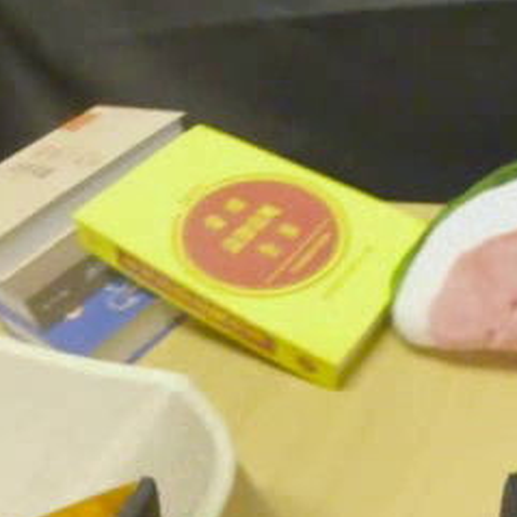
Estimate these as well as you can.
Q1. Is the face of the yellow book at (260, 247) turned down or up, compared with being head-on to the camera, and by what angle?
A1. Up by 41 deg

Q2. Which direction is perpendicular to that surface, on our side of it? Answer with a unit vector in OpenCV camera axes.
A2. [-0.03, -0.64, -0.77]

